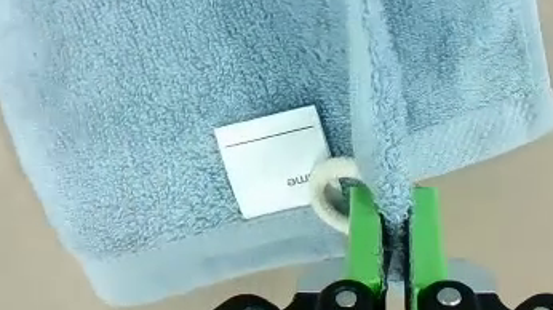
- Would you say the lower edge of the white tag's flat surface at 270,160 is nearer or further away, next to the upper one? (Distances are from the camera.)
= further away
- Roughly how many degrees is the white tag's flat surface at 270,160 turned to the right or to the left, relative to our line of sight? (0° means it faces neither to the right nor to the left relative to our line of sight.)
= left by 5°
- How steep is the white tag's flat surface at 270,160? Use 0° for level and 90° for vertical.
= 5°
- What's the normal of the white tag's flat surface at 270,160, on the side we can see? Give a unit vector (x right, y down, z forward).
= (-0.07, 0.43, -0.90)
